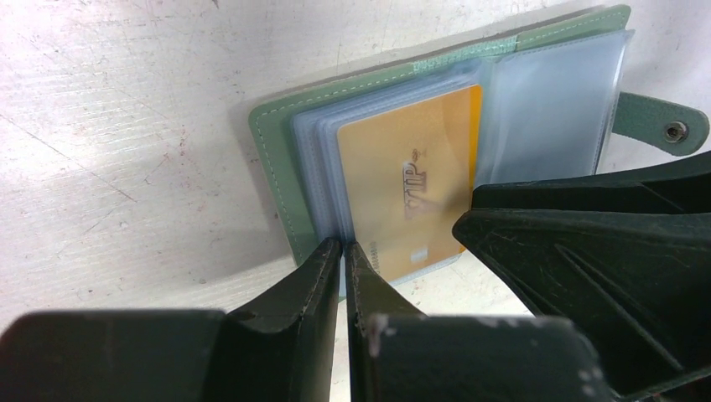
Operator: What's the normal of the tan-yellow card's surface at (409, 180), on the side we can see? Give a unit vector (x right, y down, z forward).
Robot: (0.32, 0.53, -0.78)
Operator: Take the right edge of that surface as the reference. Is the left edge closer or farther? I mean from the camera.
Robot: closer
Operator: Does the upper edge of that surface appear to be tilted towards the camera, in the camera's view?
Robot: yes
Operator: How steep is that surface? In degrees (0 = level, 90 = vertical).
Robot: 6°
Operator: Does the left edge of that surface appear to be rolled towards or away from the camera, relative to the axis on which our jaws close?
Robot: towards
